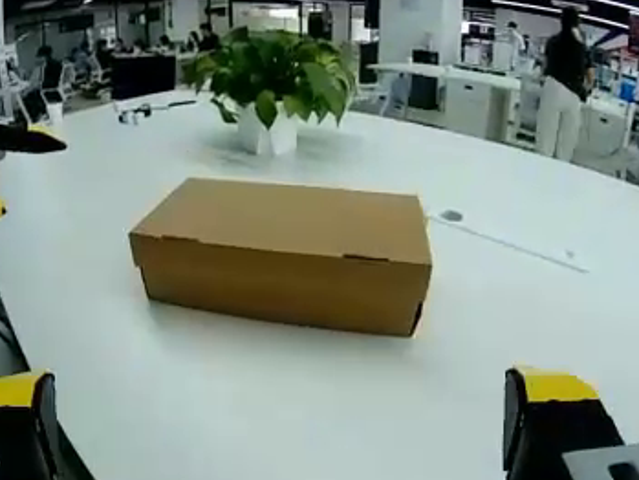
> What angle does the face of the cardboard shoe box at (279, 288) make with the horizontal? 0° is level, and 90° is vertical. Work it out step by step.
Normal (right, down, forward): (-0.13, 0.53, -0.84)
Up: (0.03, -0.86, -0.51)
Result: 88 degrees
